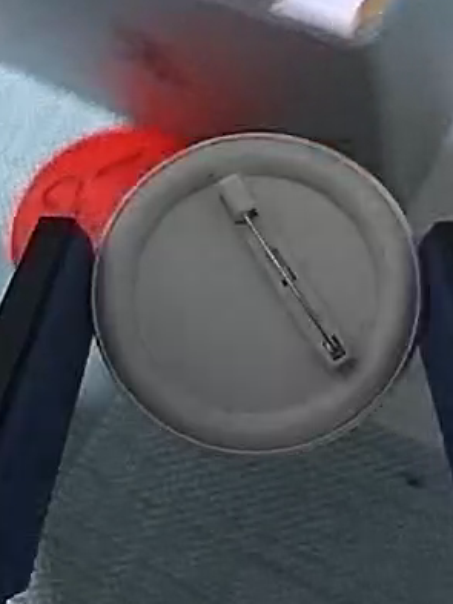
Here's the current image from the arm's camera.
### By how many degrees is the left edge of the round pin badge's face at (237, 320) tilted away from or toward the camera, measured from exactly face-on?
6 degrees away from the camera

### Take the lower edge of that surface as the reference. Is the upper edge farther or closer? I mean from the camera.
Farther

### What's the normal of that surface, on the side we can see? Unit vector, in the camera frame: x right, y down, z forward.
[-0.12, -0.19, -0.98]

